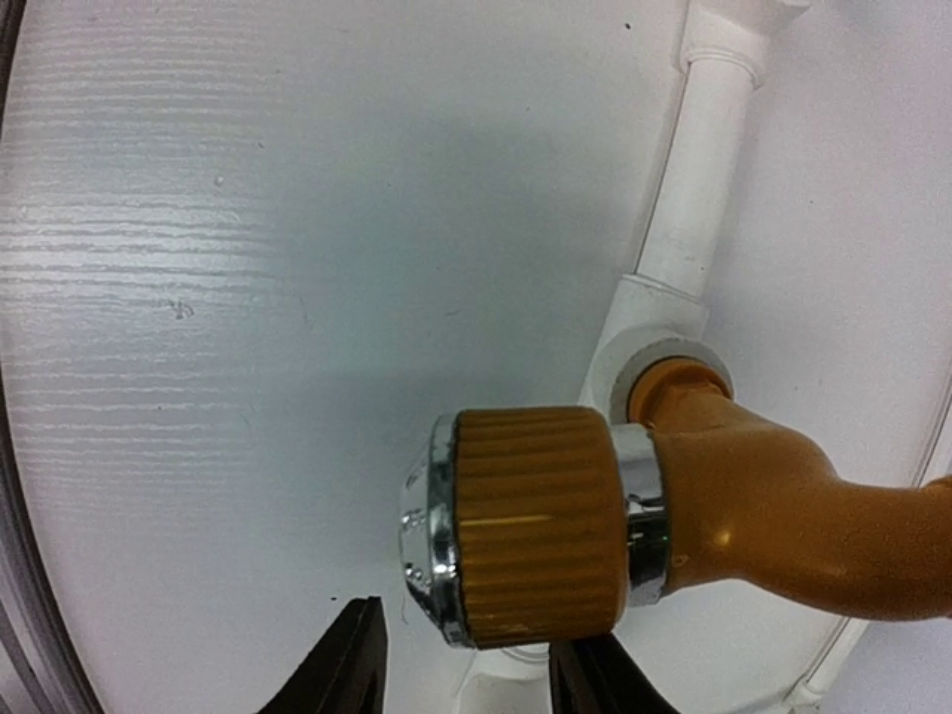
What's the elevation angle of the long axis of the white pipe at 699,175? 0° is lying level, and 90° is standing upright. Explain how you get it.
Ends: lower 666,289; upper 727,59
Axis, upper to lower (right, down, forward): (-0.30, 0.94, 0.16)
Up: (0.32, 0.26, -0.91)
Result: 0 degrees

